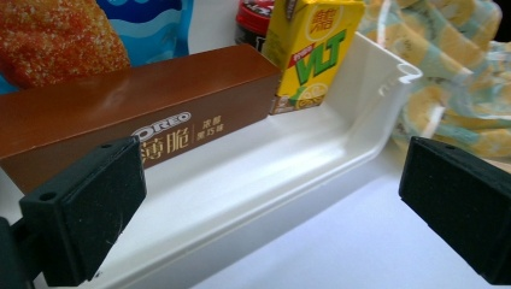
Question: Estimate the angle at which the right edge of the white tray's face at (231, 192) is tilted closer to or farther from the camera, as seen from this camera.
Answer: Farther by 8°

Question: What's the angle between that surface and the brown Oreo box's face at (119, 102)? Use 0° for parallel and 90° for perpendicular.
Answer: 5°

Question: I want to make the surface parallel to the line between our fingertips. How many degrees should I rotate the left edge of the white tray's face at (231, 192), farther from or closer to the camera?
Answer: Turn it farther from the camera by 11°

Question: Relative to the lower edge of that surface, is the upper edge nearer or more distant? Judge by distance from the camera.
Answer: More distant

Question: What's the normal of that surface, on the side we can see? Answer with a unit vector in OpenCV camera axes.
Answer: x=0.18, y=-0.69, z=-0.70

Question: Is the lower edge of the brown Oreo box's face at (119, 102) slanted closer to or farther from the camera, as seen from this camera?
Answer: Closer

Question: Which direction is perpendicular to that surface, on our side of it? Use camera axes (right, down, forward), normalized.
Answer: x=0.21, y=-0.62, z=-0.76

